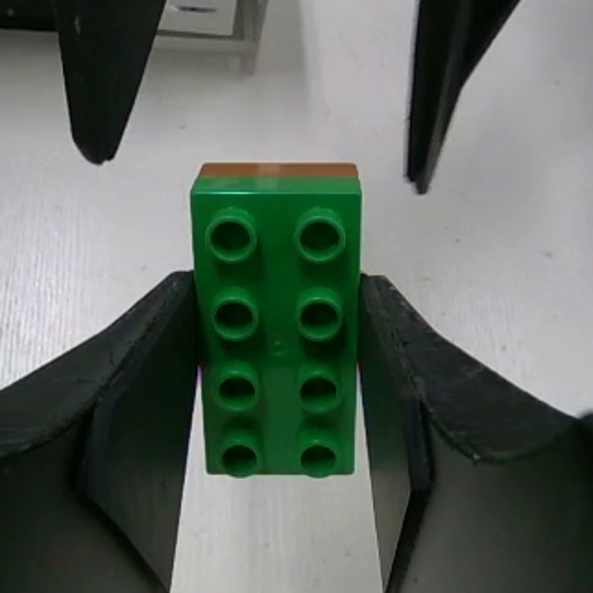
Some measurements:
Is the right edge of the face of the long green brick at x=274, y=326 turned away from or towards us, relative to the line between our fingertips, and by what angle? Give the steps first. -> Normal (right, down, forward): (-0.03, 0.46, -0.89)
Line between the fingertips: (1.00, -0.01, -0.02)
Result: 1 deg towards
